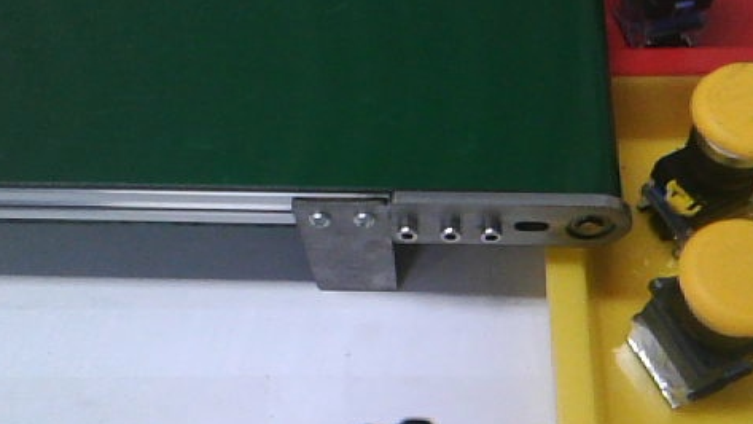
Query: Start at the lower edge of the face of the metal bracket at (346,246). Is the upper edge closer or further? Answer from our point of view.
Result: Closer
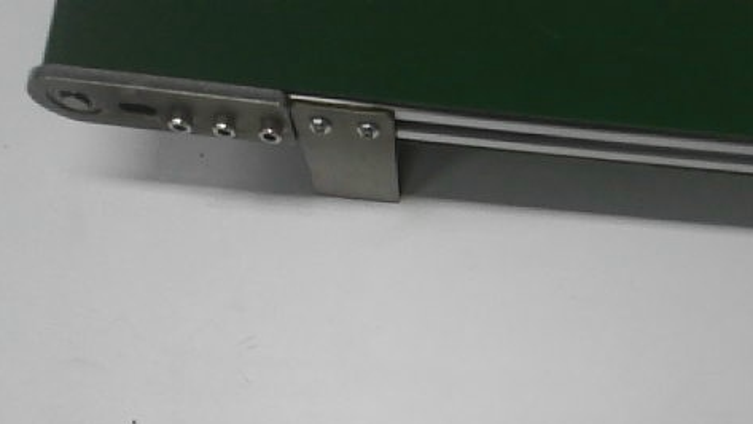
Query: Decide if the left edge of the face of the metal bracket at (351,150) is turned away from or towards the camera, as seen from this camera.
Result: Away
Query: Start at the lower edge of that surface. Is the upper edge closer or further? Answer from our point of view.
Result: Closer
